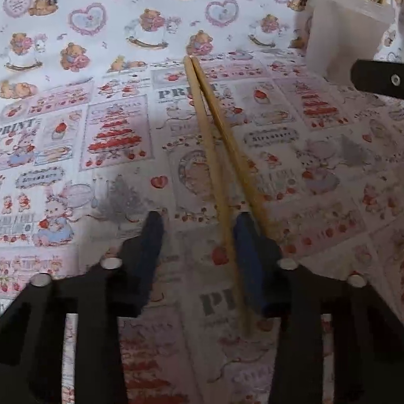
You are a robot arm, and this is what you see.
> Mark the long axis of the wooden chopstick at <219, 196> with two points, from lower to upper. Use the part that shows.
<247, 336> and <188, 55>
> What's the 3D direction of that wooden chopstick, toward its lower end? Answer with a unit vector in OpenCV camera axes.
[0.15, 0.89, -0.44]
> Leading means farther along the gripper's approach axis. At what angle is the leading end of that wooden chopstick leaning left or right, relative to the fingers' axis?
Left by 9 degrees
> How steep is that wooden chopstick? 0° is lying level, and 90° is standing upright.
1 degree
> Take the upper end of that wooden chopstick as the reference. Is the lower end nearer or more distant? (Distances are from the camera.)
Nearer
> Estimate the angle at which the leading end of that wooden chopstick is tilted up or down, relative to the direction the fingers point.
Up by 37 degrees
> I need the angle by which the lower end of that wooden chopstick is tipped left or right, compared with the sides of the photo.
Right by 12 degrees
